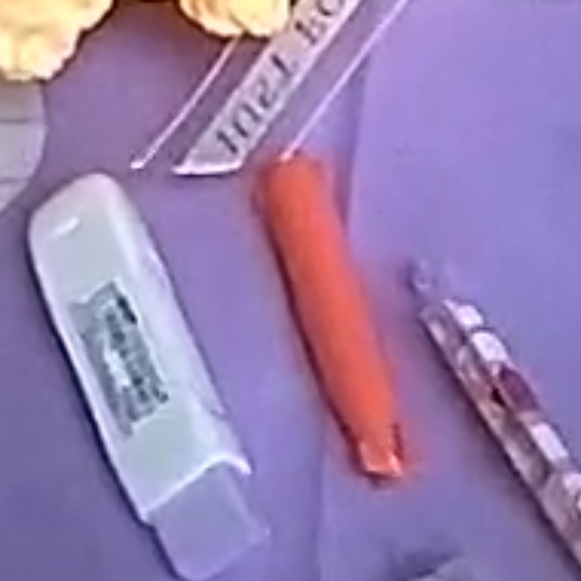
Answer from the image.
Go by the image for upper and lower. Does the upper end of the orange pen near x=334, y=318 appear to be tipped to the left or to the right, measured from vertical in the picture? Left
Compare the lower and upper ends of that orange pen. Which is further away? Upper
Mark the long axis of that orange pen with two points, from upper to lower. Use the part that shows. x=282, y=152 and x=393, y=481
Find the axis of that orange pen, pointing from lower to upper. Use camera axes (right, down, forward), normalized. [-0.25, -0.82, 0.52]
